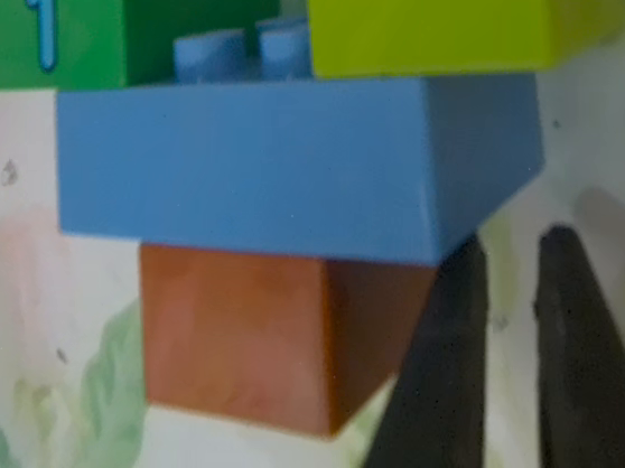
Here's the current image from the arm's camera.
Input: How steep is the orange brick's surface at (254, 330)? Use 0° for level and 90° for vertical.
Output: 3°
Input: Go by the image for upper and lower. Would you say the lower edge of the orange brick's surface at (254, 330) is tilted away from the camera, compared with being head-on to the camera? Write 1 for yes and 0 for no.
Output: 1
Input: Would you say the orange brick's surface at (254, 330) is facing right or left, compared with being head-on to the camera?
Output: left
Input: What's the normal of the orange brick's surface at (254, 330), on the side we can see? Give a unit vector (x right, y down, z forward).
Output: x=-0.60, y=0.36, z=-0.72
